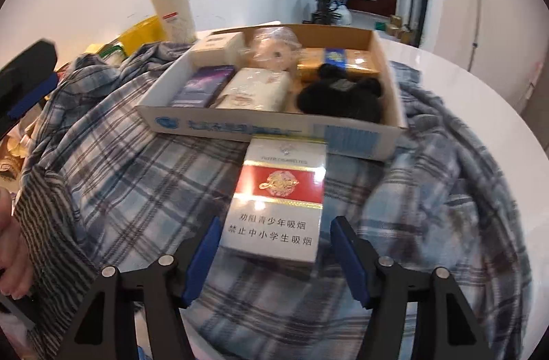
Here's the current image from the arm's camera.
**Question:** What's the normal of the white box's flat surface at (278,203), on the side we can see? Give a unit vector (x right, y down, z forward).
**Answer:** [-0.12, -0.59, -0.80]

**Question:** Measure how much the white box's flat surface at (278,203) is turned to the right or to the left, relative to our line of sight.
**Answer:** Left by 7 degrees.

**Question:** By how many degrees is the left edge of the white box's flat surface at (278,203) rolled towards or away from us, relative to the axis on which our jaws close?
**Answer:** Away by 7 degrees.

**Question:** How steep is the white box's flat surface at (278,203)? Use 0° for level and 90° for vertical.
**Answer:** 5 degrees.

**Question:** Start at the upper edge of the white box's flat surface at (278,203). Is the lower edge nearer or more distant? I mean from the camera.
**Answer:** Nearer.

